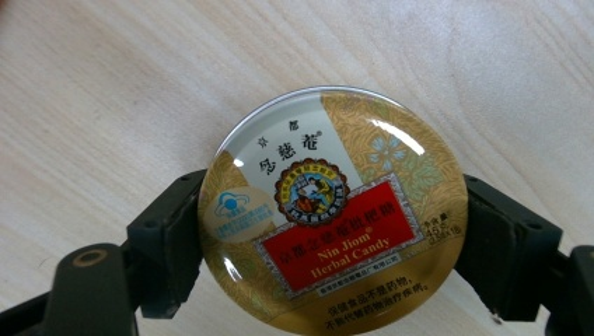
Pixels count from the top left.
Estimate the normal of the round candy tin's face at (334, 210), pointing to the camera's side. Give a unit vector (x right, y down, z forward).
(0.00, 0.25, -0.97)
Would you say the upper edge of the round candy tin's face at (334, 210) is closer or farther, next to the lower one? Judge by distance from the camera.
closer
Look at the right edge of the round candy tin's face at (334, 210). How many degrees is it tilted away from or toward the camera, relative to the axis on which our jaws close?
0°
